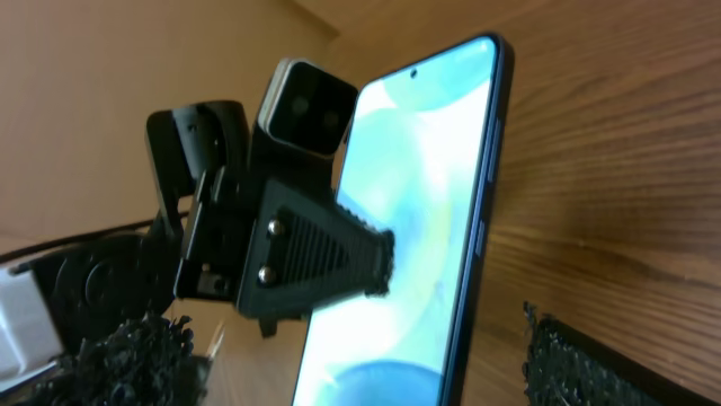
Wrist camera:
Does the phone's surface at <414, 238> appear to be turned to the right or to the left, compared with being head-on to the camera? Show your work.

Normal (right, down, forward): x=-0.79, y=-0.21, z=-0.57
Result: Left.

